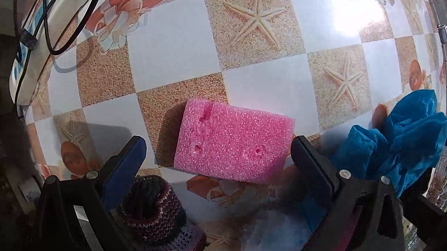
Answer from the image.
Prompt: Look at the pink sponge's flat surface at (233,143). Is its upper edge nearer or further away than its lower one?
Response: nearer

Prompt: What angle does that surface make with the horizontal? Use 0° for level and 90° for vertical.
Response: 4°

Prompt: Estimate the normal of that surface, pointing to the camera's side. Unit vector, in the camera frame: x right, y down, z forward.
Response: x=-0.01, y=0.18, z=-0.98

